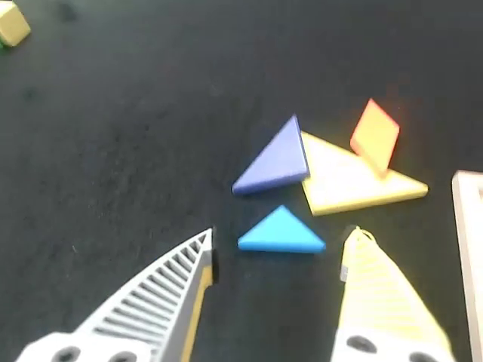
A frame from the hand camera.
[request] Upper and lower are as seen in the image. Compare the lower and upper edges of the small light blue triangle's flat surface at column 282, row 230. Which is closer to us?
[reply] the lower edge
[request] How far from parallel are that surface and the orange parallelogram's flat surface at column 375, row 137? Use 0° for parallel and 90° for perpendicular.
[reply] 10 deg
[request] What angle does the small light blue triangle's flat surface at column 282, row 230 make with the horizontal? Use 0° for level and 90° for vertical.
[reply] 3 deg
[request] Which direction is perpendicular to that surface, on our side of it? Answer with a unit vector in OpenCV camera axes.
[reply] x=-0.07, y=-0.52, z=-0.85
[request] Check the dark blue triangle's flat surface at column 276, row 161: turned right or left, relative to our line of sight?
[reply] left
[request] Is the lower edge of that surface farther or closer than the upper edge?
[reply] closer
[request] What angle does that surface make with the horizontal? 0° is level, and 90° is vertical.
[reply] 12 deg
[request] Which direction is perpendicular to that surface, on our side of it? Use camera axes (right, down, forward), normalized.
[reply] x=-0.24, y=-0.48, z=-0.84
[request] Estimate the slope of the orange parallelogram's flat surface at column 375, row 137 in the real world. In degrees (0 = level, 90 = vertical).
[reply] 7 deg
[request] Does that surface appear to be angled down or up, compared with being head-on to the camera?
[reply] up
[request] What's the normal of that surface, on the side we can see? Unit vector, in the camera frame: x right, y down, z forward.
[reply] x=-0.02, y=-0.66, z=-0.75
